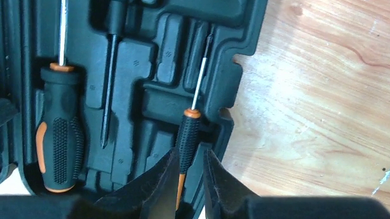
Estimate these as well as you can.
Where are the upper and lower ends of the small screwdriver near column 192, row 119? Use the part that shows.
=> column 209, row 28 and column 175, row 208
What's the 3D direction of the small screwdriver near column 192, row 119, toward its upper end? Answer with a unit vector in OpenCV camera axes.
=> (0.18, -0.96, -0.23)
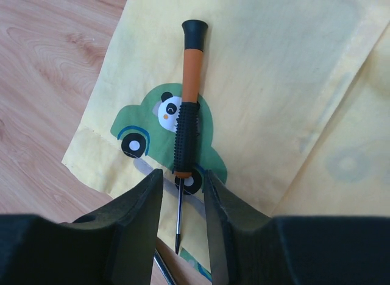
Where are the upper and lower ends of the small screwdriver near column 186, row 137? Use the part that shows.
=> column 196, row 19 and column 176, row 253
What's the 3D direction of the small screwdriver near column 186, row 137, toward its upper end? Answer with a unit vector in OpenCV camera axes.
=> (0.09, -0.99, -0.08)
